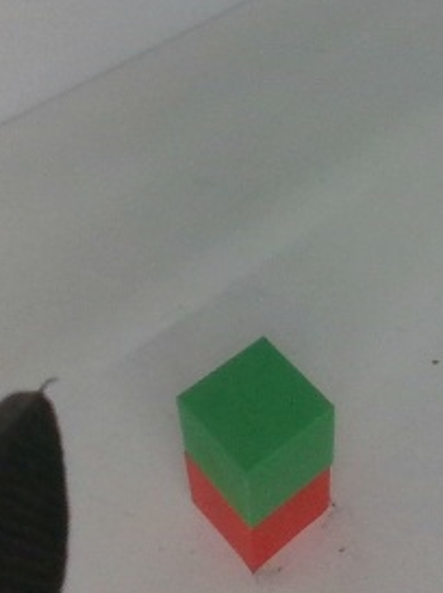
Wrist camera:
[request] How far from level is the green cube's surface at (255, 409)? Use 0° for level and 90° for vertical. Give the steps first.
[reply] Normal (right, down, forward): (-0.06, -0.58, -0.81)
Up: (-0.09, -0.60, -0.79)
Result: 3 degrees
